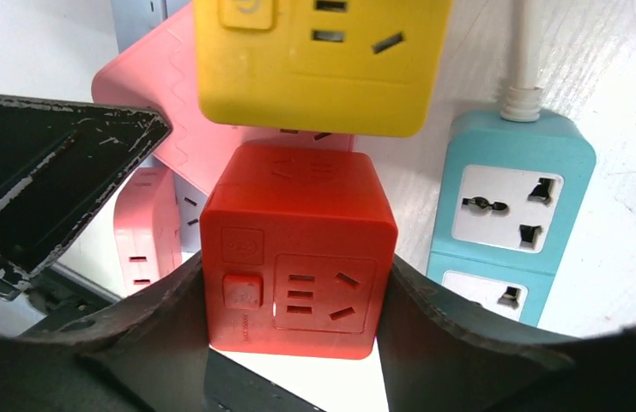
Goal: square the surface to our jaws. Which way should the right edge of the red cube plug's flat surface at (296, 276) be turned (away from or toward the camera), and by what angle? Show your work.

Normal (right, down, forward): [0.00, 0.40, -0.92]
Line between the fingertips: [1.00, 0.00, 0.04]
Result: Turn it 2 deg away from the camera

